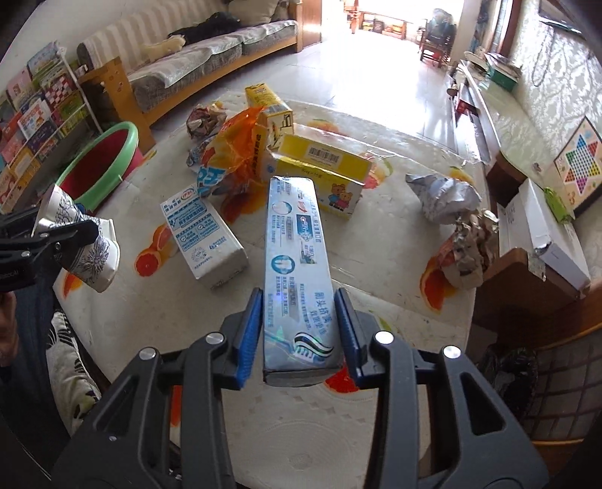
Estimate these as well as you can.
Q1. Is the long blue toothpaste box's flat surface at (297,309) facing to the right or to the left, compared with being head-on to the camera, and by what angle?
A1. right by 7 degrees

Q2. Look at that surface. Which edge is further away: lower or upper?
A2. upper

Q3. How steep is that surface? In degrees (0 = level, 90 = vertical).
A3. 15 degrees

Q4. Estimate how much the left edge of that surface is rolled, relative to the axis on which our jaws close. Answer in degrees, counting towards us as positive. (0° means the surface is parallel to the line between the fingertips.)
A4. 7

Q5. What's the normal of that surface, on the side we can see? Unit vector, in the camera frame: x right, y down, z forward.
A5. (0.13, -0.65, -0.75)

